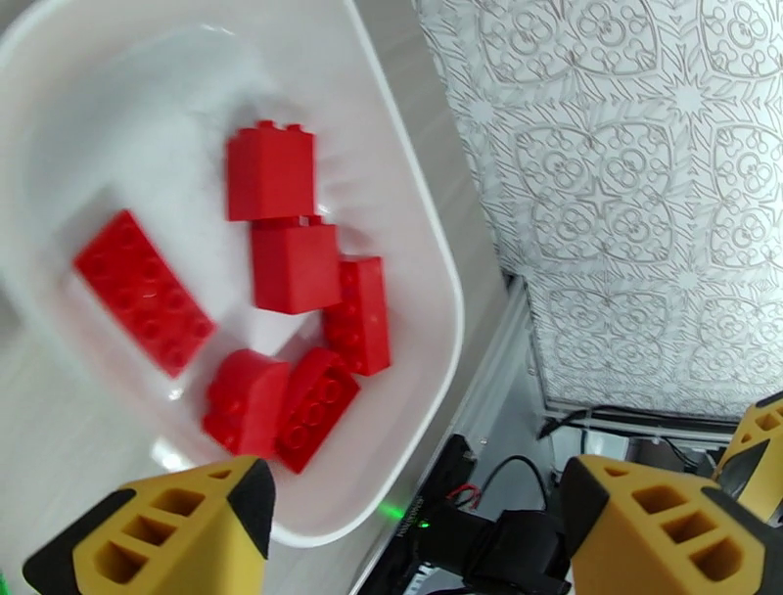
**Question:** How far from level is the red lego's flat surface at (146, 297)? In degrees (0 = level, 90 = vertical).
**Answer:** 2 degrees

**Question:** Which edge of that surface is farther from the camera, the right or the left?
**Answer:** right

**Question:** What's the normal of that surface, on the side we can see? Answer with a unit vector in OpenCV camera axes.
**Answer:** [0.78, 0.08, -0.62]

